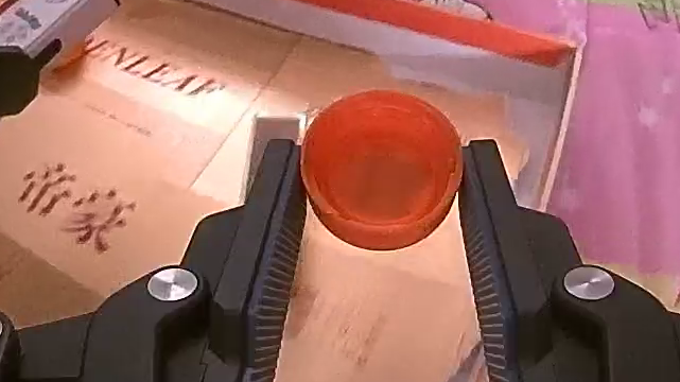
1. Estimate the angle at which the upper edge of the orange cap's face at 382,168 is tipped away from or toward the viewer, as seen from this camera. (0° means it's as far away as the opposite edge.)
6 degrees away from the viewer
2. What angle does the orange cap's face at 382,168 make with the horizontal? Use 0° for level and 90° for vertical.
28 degrees
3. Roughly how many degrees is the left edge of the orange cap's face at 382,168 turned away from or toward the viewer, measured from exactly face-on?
3 degrees away from the viewer
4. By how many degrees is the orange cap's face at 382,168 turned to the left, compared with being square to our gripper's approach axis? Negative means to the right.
4
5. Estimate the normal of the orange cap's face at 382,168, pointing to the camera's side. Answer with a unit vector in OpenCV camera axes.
[-0.12, -0.07, -0.99]
